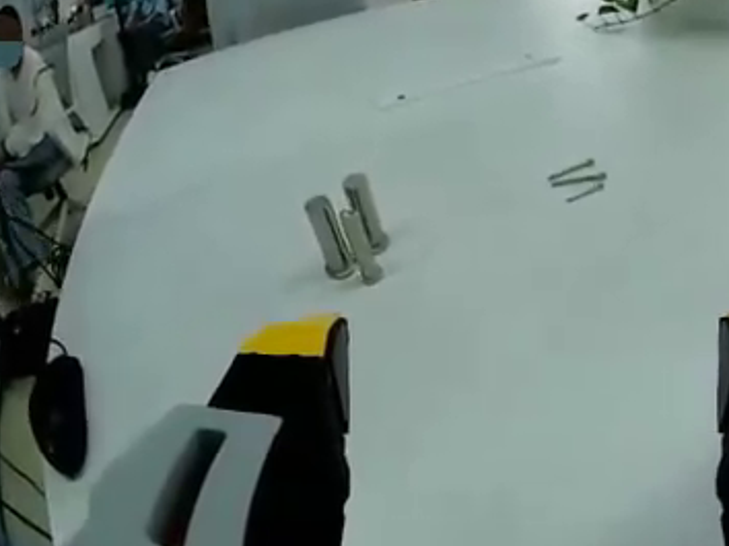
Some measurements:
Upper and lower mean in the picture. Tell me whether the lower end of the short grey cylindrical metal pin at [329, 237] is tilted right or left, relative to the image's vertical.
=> right
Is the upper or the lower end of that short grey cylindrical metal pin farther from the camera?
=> lower
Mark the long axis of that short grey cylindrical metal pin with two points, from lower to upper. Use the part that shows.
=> [346, 277] and [315, 196]
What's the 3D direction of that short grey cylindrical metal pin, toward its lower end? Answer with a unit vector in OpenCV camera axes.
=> (0.25, 0.69, 0.68)
